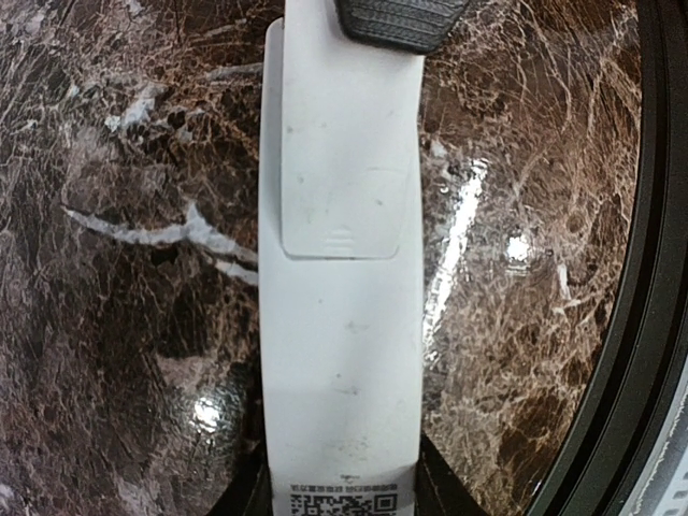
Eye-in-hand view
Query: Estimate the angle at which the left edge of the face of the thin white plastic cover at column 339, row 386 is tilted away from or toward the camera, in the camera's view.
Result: 0 degrees
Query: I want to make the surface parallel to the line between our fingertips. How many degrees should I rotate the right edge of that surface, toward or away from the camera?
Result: 0 degrees
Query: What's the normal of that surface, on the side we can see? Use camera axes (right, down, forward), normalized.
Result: (0.01, -0.03, -1.00)
